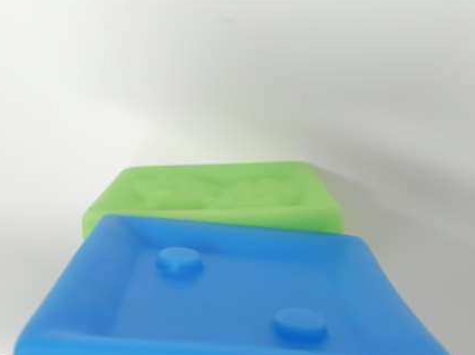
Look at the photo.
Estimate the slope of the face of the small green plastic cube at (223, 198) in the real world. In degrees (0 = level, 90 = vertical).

88 degrees

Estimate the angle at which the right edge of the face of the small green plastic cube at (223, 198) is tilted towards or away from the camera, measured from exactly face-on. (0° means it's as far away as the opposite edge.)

towards the camera by 5 degrees

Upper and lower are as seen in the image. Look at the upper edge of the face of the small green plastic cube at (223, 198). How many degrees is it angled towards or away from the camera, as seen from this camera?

away from the camera by 75 degrees

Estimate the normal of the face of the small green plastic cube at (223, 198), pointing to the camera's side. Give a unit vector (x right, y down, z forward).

[-0.02, -0.97, -0.23]

